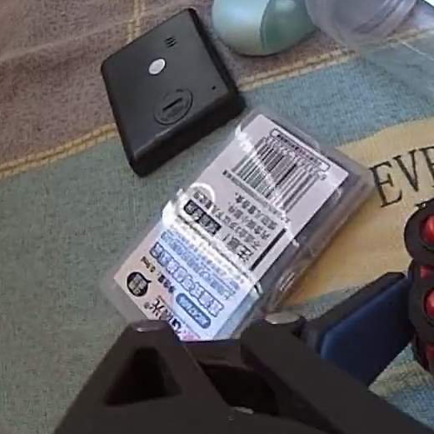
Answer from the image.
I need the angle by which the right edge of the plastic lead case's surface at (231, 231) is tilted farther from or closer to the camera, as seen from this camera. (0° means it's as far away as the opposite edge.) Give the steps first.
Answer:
Normal (right, down, forward): x=-0.39, y=-0.49, z=-0.78
Result: 25° closer to the camera
